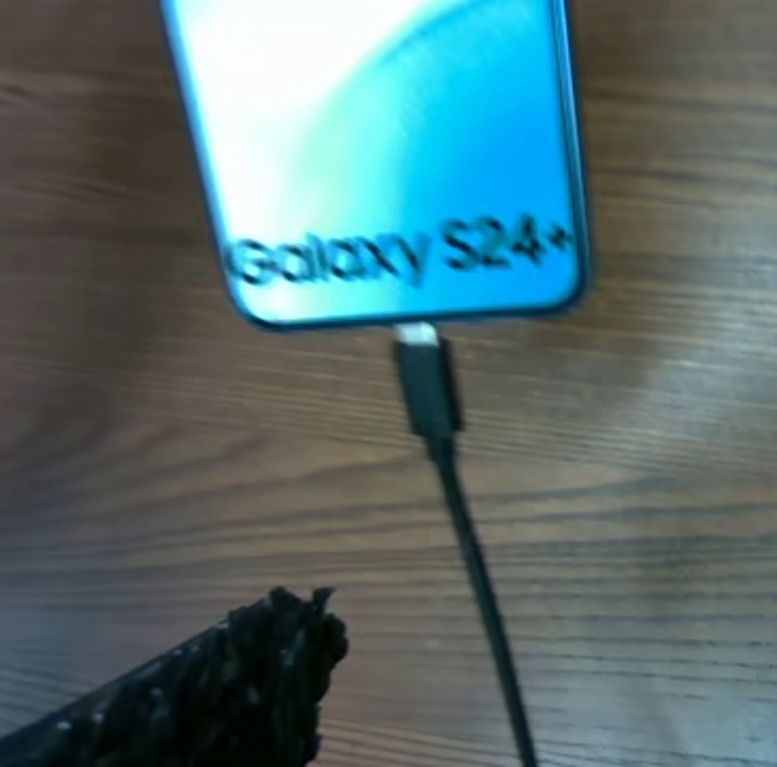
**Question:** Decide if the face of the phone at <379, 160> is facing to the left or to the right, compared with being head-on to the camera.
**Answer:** Left

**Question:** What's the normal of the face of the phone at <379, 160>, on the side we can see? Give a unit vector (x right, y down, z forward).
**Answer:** x=-0.41, y=0.30, z=-0.86

